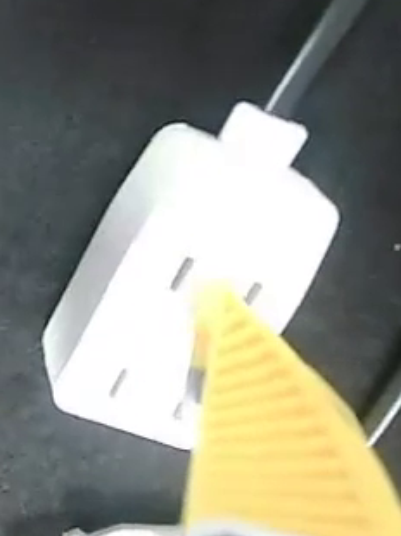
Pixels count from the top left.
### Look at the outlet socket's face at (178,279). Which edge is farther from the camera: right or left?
The right edge

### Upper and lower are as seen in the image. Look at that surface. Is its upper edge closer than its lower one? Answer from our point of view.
Yes

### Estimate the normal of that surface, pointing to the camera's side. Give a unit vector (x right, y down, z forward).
[0.38, 0.40, -0.83]

